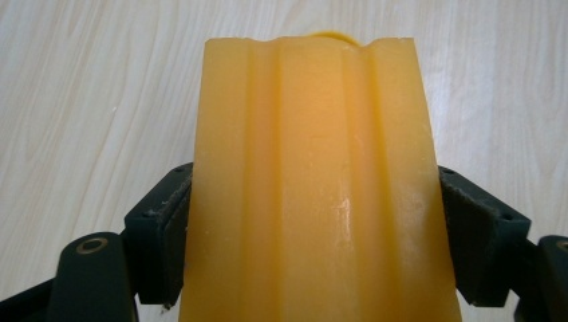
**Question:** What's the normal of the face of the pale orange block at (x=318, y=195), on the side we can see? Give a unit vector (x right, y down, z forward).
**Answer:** [-0.01, -0.23, -0.97]

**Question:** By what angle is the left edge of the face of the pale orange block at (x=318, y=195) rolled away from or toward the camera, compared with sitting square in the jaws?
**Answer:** away from the camera by 1 deg

